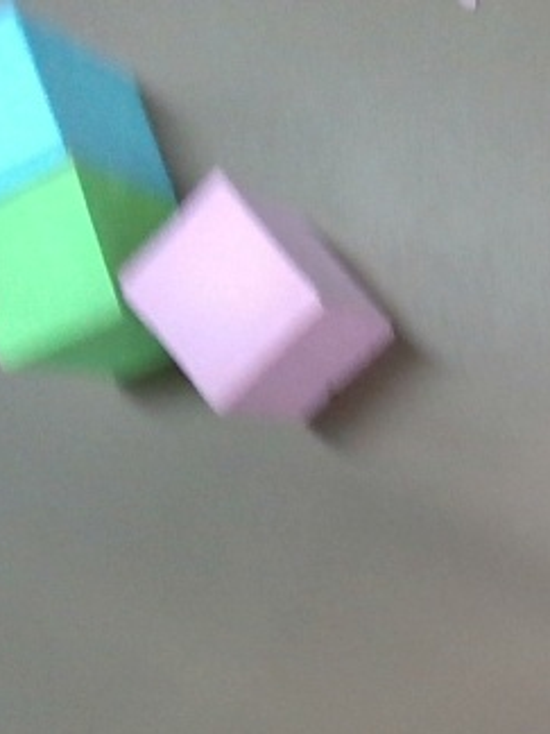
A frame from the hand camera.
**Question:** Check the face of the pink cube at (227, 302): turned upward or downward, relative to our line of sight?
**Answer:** up

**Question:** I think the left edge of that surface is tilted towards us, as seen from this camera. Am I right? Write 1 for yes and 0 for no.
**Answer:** 0

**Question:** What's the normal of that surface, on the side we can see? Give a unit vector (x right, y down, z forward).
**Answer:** x=-0.52, y=-0.11, z=-0.85

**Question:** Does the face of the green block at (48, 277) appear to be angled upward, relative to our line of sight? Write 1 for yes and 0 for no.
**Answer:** 1

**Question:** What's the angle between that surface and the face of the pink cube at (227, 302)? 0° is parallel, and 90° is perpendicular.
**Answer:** 1 deg

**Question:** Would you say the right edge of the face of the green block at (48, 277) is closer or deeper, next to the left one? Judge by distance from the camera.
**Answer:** closer

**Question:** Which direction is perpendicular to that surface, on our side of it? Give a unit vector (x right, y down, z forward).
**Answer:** x=-0.51, y=-0.10, z=-0.85

